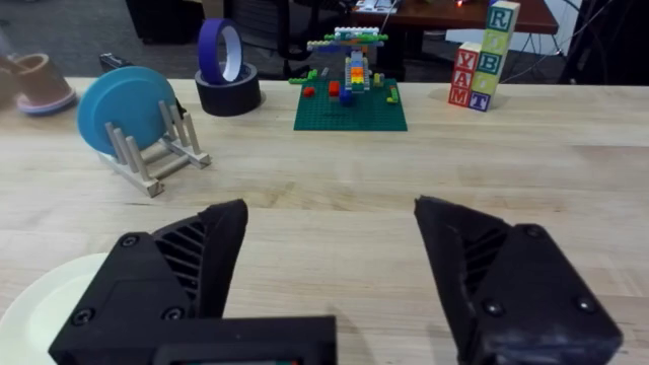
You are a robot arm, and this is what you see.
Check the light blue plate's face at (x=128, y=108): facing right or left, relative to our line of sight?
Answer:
Right.
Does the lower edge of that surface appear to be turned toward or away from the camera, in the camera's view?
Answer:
Away.
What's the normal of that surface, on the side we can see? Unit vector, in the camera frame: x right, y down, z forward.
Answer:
(0.73, 0.54, -0.42)
